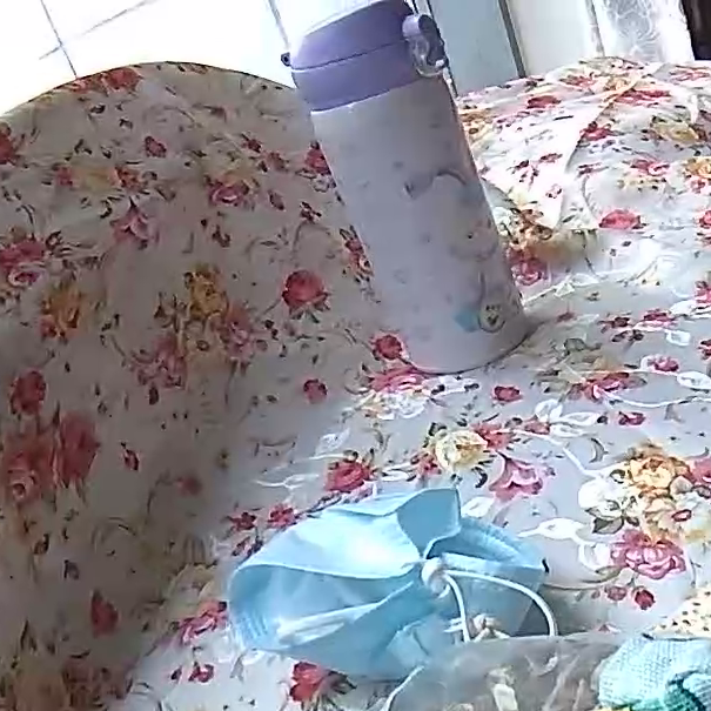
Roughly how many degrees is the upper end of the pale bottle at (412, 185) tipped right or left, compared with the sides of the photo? 20 degrees left
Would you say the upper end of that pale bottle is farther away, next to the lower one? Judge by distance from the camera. No
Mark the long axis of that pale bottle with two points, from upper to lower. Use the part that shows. (344, 9) and (477, 368)
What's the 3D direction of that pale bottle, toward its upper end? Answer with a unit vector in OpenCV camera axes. x=-0.37, y=-0.84, z=-0.40
